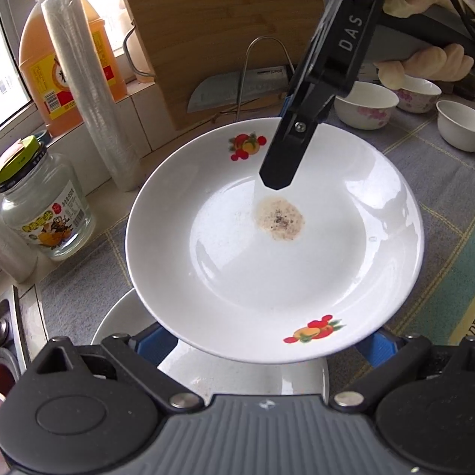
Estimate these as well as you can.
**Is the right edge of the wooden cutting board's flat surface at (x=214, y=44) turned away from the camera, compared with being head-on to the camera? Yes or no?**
yes

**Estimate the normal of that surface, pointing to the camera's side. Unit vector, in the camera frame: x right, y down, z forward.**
[0.50, 0.31, -0.81]

